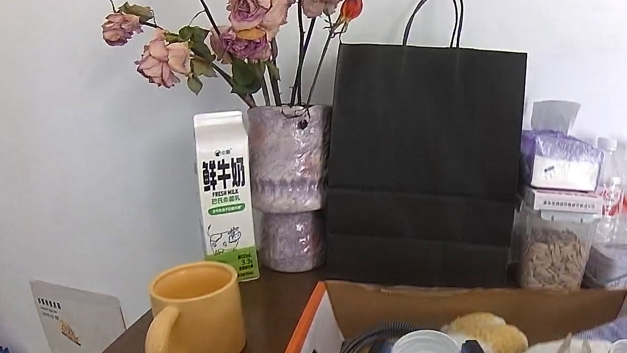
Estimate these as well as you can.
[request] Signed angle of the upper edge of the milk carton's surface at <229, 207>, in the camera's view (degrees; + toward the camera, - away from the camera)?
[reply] 11
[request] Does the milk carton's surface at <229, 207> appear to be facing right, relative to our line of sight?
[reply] yes
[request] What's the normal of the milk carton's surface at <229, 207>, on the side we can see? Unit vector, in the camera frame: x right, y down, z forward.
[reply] [0.36, 0.13, -0.92]
